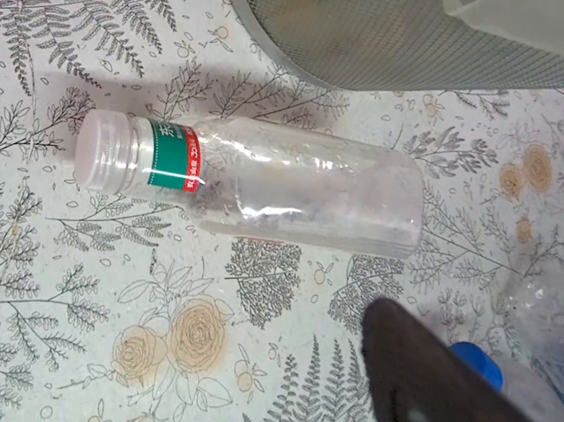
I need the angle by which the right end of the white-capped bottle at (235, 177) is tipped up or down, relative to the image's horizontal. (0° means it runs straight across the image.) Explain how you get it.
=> Ends: right (421, 223); left (77, 139)
Result: down by 14°
